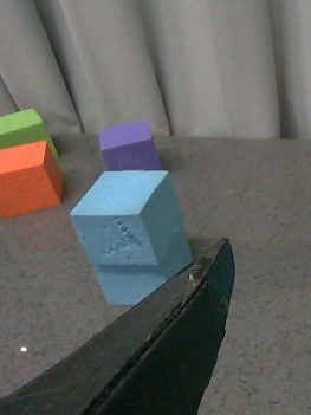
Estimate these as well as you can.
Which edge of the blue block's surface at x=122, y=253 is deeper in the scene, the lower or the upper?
lower
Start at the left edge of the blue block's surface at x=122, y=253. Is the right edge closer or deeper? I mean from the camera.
closer
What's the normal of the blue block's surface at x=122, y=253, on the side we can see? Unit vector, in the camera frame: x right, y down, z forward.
(-0.33, 0.63, -0.70)
